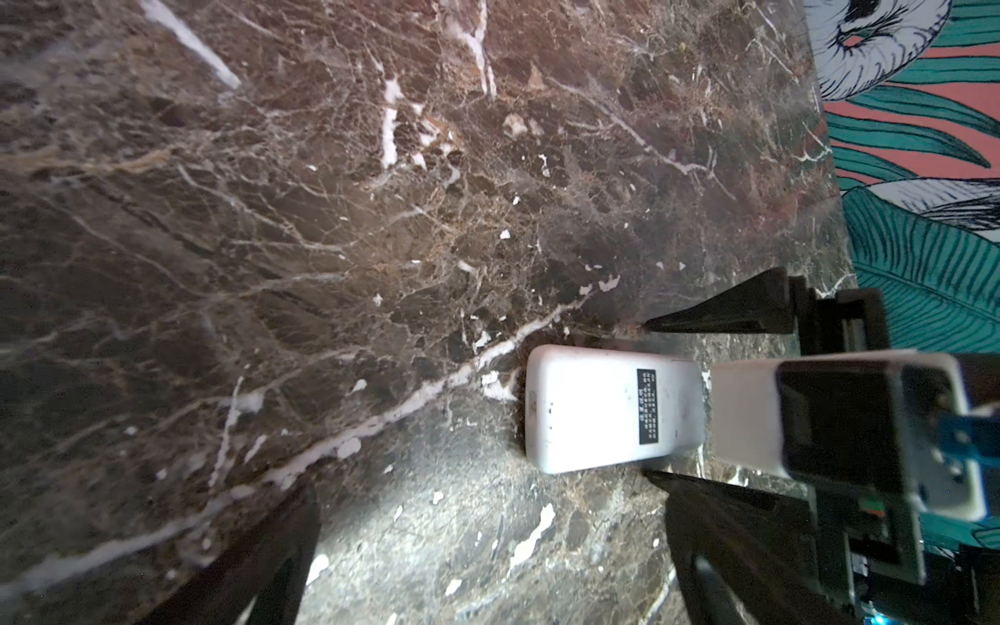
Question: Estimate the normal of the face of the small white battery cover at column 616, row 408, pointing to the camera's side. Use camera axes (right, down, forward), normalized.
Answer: [0.56, -0.10, -0.83]

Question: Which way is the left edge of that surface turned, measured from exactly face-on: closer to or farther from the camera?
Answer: closer

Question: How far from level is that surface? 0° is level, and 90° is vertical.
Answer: 0°

